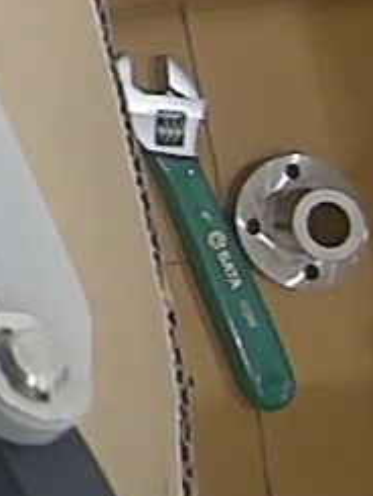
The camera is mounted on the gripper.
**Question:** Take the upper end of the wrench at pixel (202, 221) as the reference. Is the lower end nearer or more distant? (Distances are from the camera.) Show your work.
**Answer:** Ends: lower (271, 409); upper (135, 51)
Axis, upper to lower (right, down, forward): x=0.26, y=0.94, z=0.20
Result: more distant

